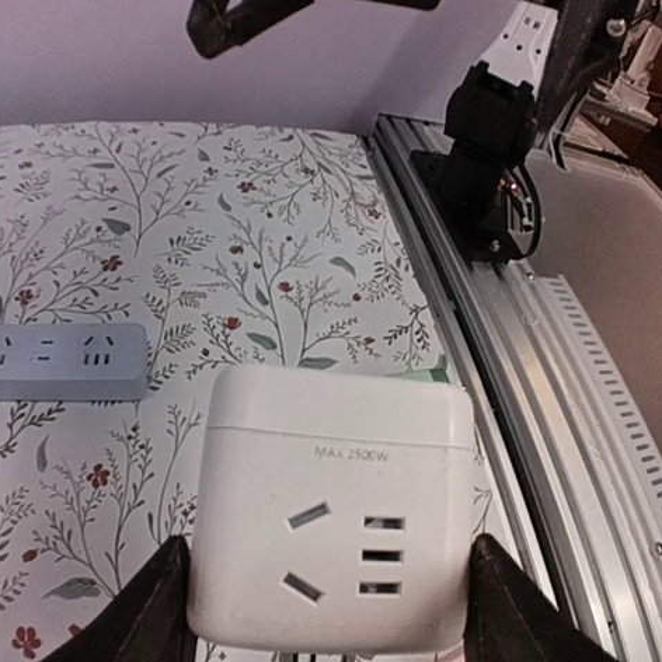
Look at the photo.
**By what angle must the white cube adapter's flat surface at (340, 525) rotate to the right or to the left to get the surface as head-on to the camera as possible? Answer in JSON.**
{"turn": "left", "degrees": 7}

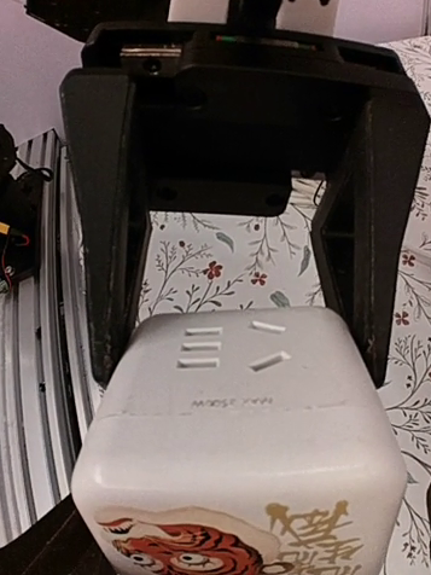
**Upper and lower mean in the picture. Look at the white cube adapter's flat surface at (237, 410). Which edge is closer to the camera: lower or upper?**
the lower edge

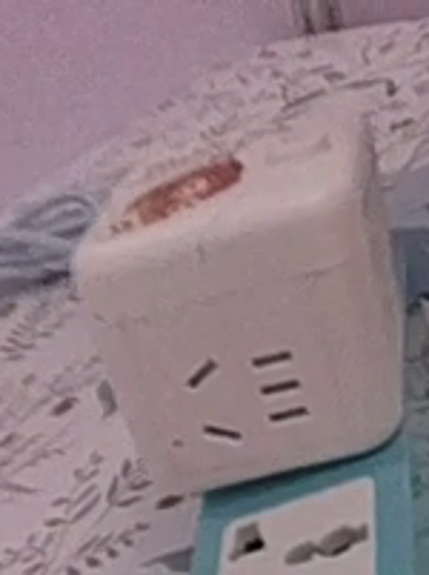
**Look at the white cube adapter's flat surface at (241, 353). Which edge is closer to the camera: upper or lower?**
the upper edge

